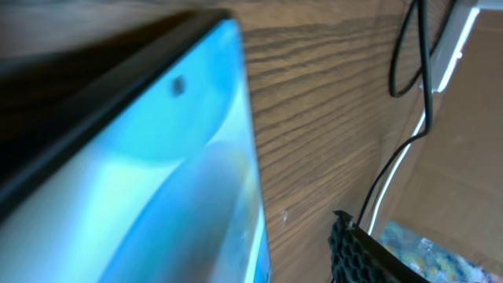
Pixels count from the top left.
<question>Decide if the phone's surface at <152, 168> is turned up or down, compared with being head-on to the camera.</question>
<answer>Down</answer>
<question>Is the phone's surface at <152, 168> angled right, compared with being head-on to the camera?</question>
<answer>Yep</answer>
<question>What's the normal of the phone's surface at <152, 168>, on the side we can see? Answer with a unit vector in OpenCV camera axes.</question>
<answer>(0.80, 0.29, -0.53)</answer>
